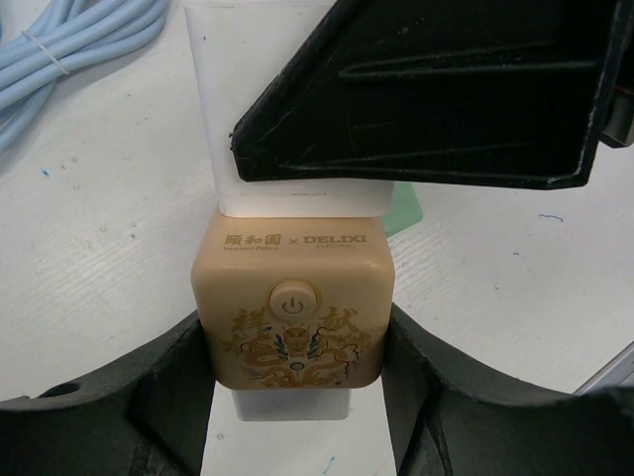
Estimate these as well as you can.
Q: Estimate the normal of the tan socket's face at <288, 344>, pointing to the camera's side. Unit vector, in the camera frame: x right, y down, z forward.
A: (0.02, 0.48, -0.88)
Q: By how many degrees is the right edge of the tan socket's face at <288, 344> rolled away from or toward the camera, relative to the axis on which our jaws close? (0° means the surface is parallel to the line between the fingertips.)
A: 1° away
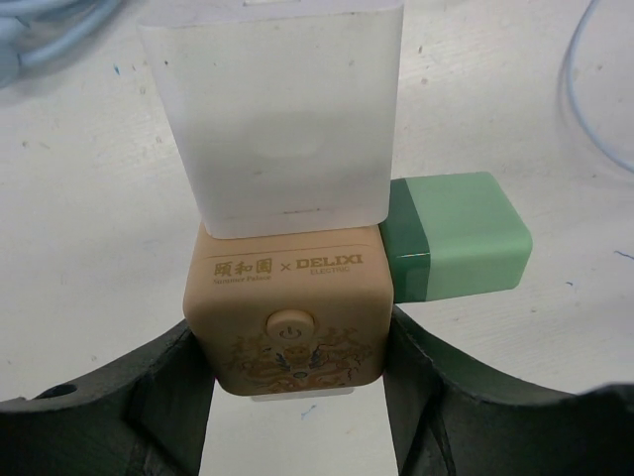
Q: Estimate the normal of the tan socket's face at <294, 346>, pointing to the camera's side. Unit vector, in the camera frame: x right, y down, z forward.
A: (0.07, 0.58, -0.81)
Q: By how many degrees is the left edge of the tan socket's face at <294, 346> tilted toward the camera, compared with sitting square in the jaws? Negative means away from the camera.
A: 4
